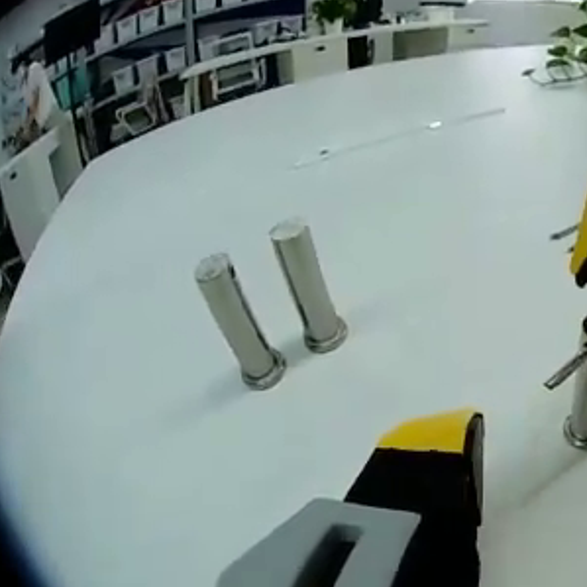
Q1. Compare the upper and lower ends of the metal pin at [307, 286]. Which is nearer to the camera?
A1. The upper end

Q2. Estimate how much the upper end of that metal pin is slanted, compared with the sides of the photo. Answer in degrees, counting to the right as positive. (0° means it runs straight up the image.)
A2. -19

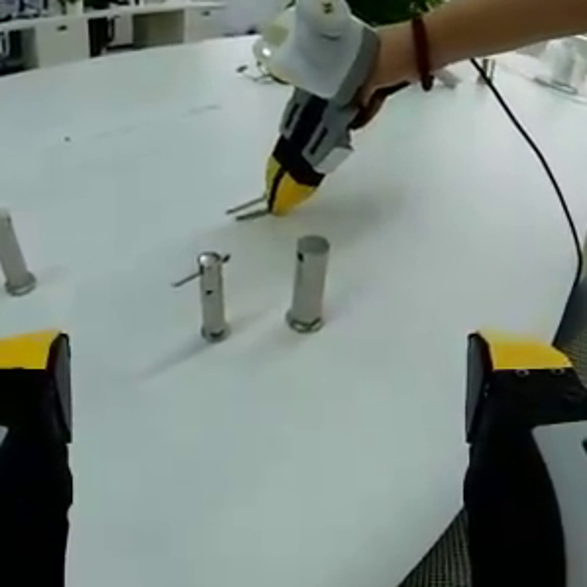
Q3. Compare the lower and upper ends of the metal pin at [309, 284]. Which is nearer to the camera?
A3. The upper end

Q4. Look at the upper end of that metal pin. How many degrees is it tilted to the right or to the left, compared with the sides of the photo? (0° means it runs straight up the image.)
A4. 6° to the right

